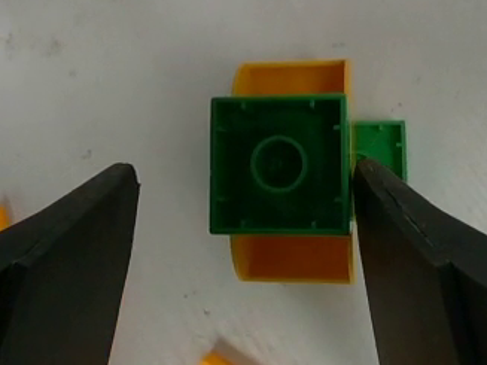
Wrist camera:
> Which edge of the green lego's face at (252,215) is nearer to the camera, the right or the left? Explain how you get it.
Normal (right, down, forward): [-0.23, 0.01, -0.97]
Result: Right
